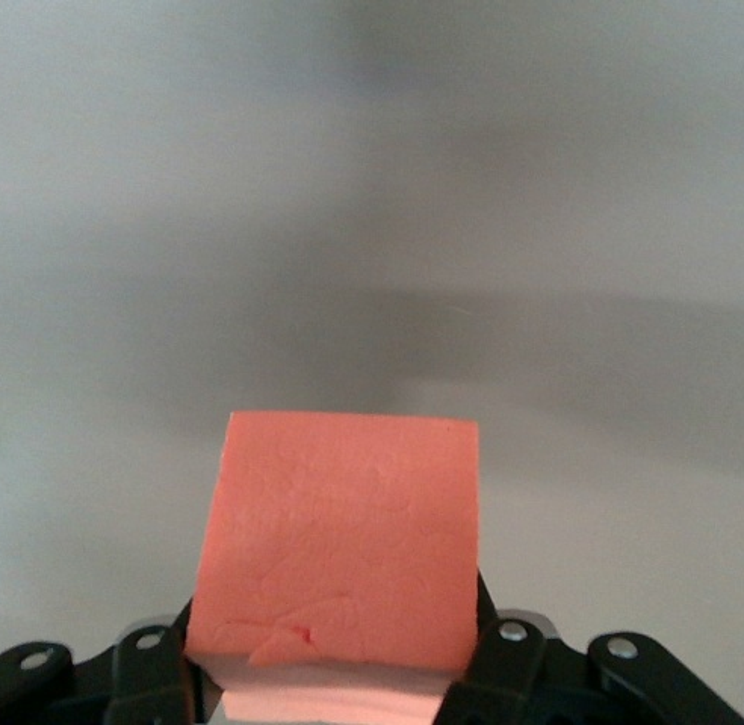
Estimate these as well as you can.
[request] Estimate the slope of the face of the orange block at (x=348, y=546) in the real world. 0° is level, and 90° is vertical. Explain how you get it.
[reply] Normal (right, down, forward): x=-0.02, y=-0.64, z=-0.76
Up: x=-0.31, y=0.56, z=-0.77
Result: 77 degrees
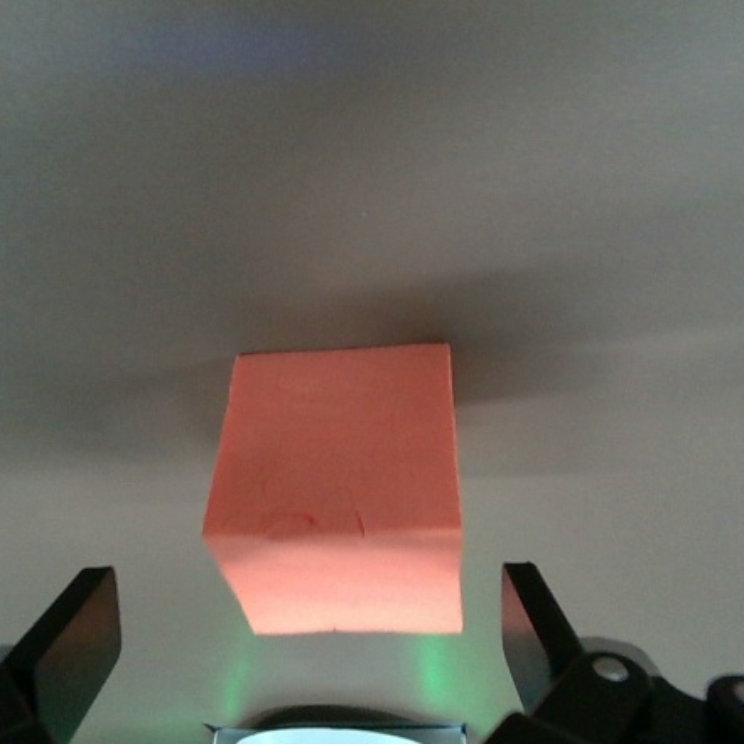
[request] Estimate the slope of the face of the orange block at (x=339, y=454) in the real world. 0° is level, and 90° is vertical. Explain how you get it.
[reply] Normal (right, down, forward): x=-0.09, y=-0.66, z=-0.74
Up: x=-0.02, y=0.74, z=-0.68
Result: 89 degrees
